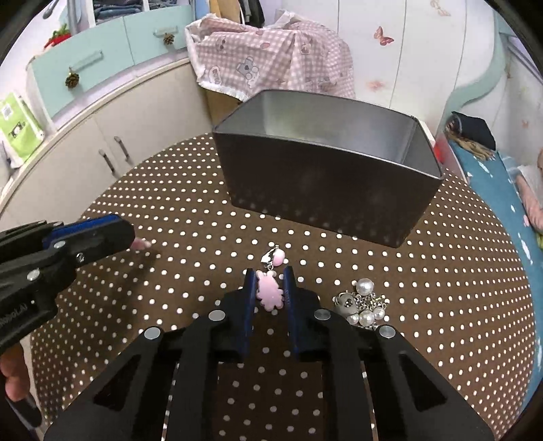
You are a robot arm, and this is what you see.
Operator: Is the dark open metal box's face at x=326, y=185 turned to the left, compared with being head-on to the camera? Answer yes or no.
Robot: Yes
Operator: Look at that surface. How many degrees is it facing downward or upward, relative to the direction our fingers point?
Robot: 40 degrees down
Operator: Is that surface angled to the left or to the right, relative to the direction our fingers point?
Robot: Left
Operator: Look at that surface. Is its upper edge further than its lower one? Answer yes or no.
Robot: No
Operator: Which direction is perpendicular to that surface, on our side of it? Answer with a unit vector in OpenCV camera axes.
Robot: [-0.35, 0.75, -0.56]
